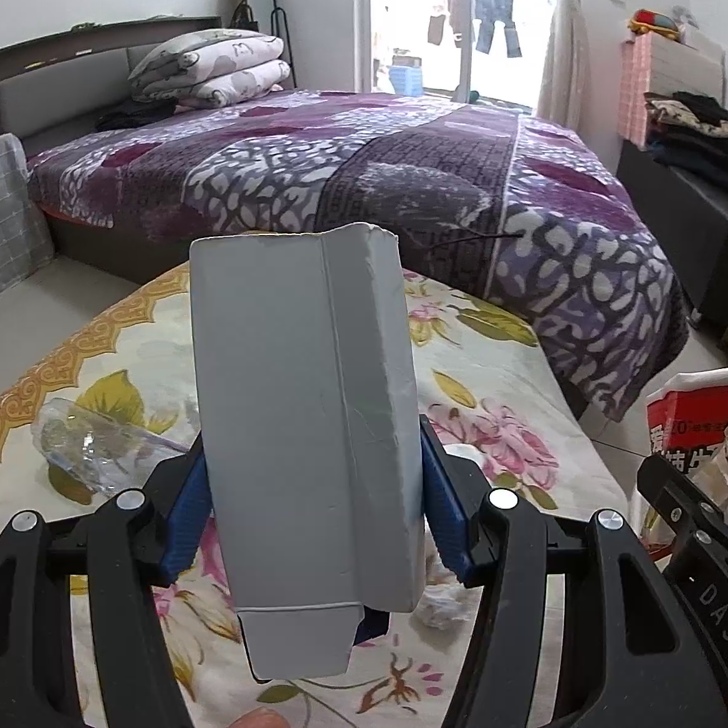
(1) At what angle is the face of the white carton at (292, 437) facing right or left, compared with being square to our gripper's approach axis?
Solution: 1° left.
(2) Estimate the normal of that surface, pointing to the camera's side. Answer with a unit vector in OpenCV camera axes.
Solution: (0.11, -0.08, -0.99)
